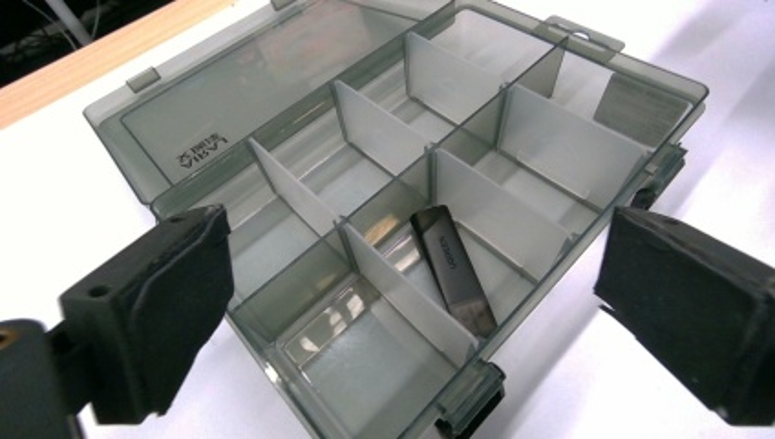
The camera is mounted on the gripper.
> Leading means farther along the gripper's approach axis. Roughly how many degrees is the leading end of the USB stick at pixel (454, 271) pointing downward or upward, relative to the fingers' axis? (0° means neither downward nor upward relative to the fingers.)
Up by 39°.
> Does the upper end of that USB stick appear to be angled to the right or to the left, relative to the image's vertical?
Left.
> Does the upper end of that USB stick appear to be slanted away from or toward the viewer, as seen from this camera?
Away.
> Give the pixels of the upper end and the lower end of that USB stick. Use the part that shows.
(426, 208) and (483, 339)
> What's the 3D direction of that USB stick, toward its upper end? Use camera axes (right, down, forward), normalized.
[-0.29, -0.80, 0.53]
